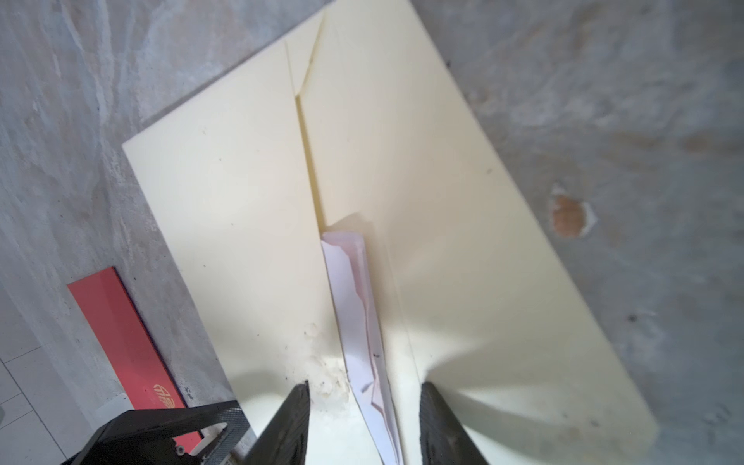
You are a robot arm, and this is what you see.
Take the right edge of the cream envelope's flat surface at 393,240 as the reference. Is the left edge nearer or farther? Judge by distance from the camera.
Farther.
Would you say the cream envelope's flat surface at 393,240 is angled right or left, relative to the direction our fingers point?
Left.
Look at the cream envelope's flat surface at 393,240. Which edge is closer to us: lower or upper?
The upper edge.
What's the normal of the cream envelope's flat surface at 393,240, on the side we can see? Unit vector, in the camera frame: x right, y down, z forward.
x=-0.40, y=0.28, z=-0.87
